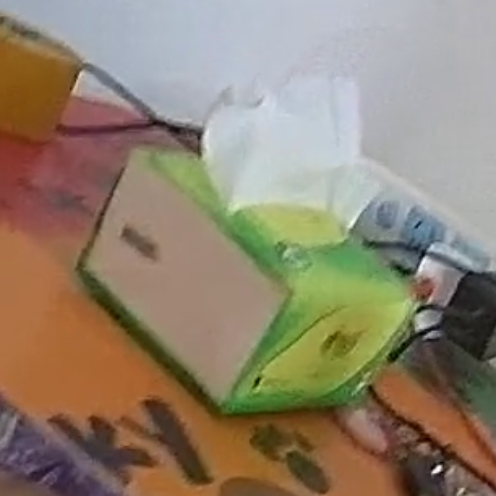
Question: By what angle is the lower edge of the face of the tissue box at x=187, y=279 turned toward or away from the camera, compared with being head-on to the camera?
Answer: 2° toward the camera

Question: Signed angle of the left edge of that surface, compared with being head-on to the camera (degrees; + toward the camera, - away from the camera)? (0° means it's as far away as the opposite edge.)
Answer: -33

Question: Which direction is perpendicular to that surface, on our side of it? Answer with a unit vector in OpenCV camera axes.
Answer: (-0.50, -0.05, -0.86)

